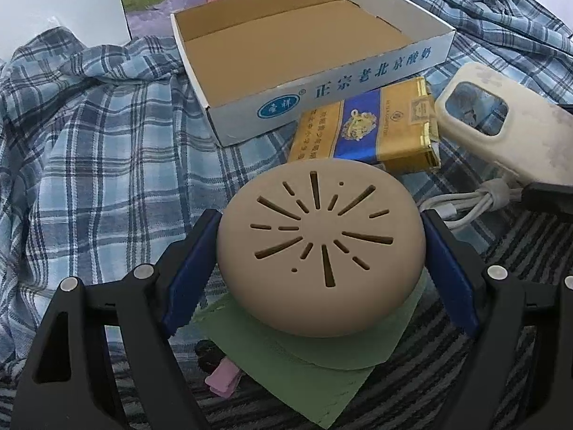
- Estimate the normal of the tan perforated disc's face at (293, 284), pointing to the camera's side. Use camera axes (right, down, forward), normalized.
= [-0.07, -0.63, -0.78]
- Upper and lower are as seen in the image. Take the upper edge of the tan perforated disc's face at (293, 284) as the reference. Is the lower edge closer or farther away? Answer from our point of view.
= closer
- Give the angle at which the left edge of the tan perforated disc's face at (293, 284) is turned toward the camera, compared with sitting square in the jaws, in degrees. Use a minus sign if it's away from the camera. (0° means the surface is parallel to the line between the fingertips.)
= 0
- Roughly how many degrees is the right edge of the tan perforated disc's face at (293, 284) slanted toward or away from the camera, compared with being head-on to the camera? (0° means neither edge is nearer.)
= 4 degrees toward the camera
